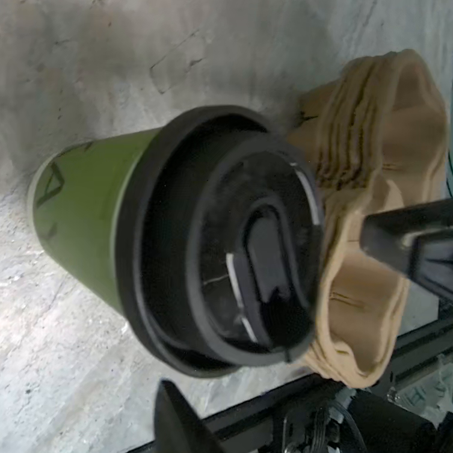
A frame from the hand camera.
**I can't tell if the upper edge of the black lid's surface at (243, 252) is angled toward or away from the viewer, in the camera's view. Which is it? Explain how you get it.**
Normal (right, down, forward): x=0.75, y=0.10, z=-0.66
Result: Toward the viewer.

